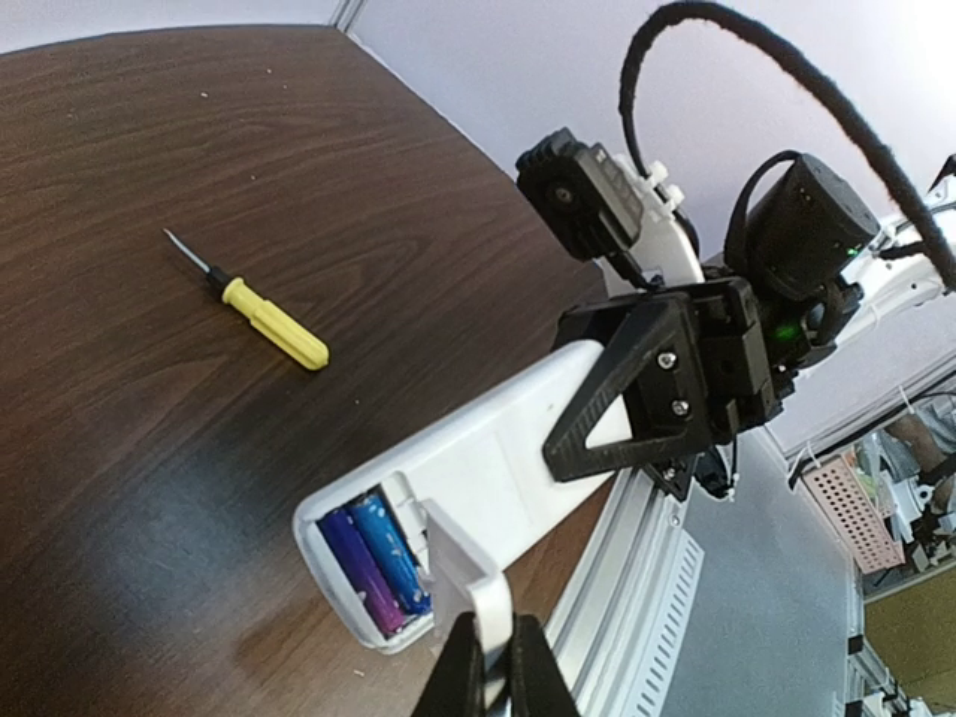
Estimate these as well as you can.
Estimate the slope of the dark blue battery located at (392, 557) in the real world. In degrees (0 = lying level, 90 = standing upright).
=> 23°.
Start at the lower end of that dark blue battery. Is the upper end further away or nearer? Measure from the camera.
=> Nearer.
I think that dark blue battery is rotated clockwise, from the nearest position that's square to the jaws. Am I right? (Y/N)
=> N
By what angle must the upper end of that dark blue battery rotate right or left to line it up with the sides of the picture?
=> Turn it 27° right.
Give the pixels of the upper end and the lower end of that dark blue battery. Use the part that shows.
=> (362, 498) and (422, 615)
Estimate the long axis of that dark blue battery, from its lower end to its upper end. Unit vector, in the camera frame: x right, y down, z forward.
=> x=-0.35, y=-0.93, z=-0.12
